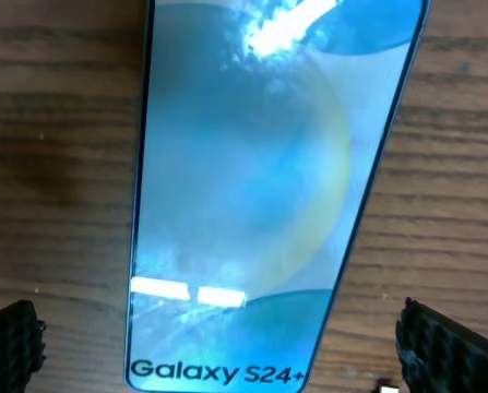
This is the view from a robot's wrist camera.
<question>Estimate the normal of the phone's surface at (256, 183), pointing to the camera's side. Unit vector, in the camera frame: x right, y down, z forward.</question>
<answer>(0.15, 0.39, -0.91)</answer>
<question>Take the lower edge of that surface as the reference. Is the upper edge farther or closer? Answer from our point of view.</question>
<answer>closer</answer>
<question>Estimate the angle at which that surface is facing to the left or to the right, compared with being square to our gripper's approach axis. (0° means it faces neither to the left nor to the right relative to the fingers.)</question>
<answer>right by 4 degrees</answer>
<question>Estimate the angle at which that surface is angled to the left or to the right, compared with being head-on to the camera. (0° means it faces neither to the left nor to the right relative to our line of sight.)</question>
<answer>right by 11 degrees</answer>
